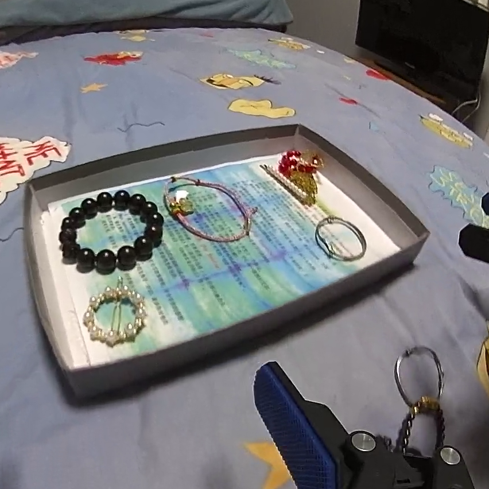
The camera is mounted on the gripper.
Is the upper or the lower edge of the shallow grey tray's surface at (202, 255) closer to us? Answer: Lower.
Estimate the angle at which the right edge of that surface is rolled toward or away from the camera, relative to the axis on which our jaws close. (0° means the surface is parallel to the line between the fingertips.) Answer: 5° toward.
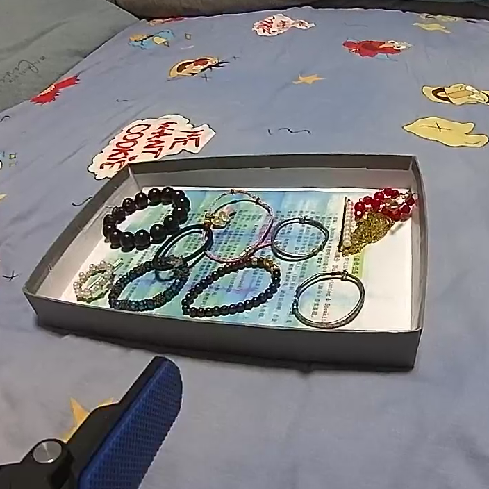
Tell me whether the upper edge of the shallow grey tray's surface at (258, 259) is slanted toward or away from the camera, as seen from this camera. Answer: Away.
